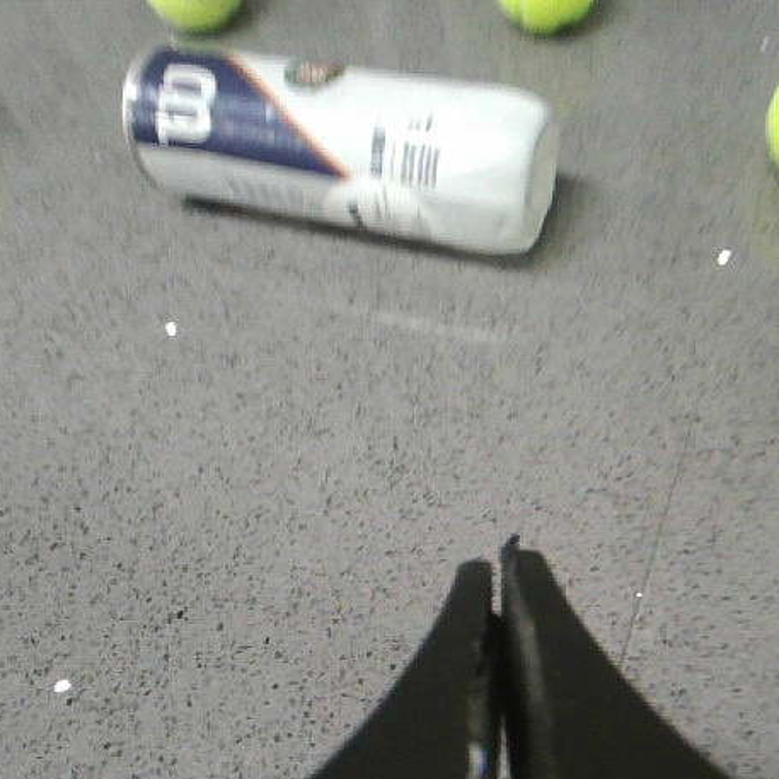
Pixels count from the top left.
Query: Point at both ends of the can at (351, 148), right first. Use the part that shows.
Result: (555, 180) and (122, 112)
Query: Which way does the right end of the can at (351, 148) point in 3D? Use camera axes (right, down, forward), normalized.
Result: (0.91, 0.21, -0.36)
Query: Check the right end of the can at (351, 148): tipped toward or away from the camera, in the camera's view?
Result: toward the camera
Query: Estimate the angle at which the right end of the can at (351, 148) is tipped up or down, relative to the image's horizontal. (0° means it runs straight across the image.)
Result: 9° down
